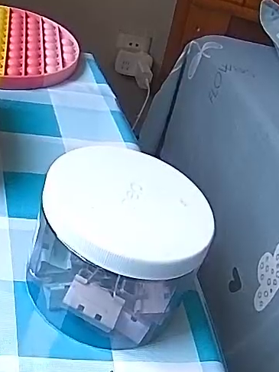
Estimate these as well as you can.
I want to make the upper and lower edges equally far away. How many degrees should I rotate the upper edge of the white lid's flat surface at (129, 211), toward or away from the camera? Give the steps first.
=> Normal (right, down, forward): [0.24, -0.77, -0.58]
Result: Turn it toward the camera by 50 degrees.
